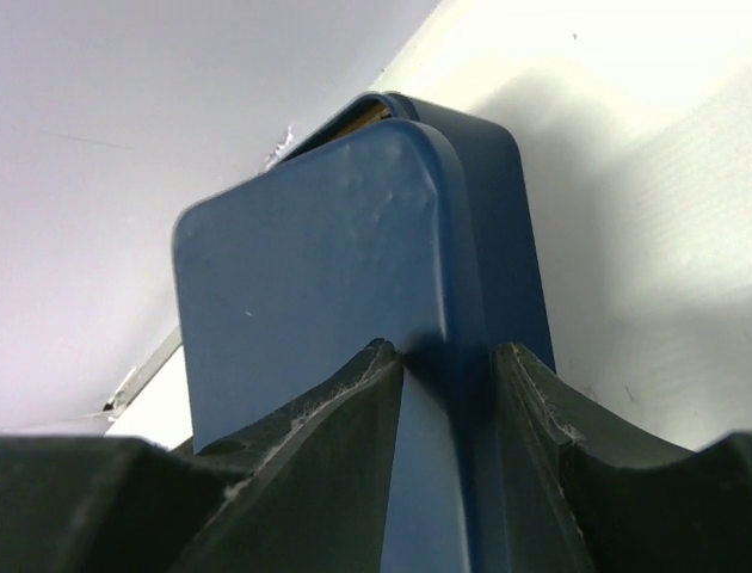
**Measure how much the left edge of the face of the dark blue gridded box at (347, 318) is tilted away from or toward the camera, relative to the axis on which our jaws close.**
39° away

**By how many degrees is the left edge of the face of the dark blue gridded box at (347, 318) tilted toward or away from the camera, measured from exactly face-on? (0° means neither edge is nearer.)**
51° away

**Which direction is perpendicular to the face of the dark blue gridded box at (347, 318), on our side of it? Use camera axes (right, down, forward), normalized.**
x=-0.74, y=0.05, z=-0.68

